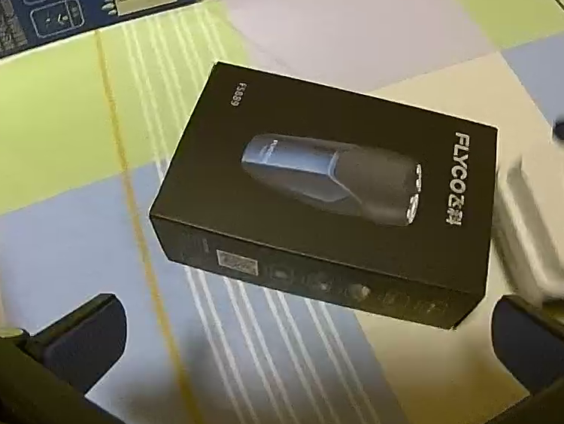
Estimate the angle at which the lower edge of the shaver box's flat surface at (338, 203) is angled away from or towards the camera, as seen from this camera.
towards by 23°
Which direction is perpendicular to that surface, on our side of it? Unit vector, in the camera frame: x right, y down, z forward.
[0.01, -0.38, -0.92]
